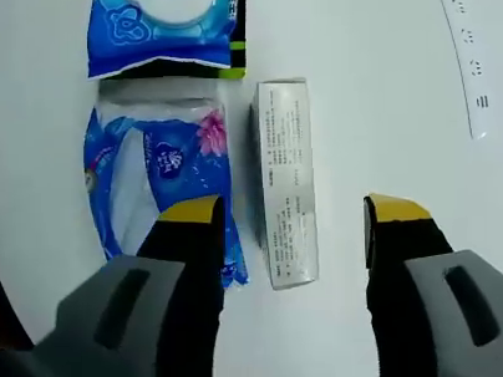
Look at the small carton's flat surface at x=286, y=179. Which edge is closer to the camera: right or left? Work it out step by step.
Normal (right, down, forward): x=0.09, y=0.14, z=-0.99
Result: the left edge
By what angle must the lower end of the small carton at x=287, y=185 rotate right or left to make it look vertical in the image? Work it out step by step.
Ends: lower x=297, y=288; upper x=279, y=80
Result: turn it left by 5 degrees
